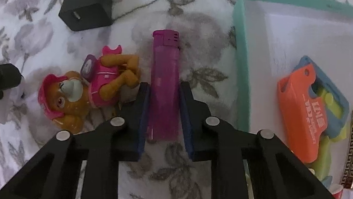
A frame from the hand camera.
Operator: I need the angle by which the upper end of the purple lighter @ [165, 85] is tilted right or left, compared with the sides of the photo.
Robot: right by 2 deg
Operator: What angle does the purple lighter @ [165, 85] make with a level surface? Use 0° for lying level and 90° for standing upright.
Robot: 1 deg
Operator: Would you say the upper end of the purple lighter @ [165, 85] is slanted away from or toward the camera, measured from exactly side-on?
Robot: away
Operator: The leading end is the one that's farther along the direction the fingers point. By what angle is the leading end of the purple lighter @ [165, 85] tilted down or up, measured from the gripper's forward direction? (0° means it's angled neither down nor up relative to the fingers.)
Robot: up by 51 deg
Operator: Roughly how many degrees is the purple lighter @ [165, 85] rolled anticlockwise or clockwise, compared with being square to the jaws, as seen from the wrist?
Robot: clockwise by 2 deg
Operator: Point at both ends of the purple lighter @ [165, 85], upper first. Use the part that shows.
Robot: [166, 29] and [163, 141]
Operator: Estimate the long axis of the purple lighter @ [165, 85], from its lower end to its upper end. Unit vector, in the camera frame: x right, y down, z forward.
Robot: [0.01, -1.00, 0.09]
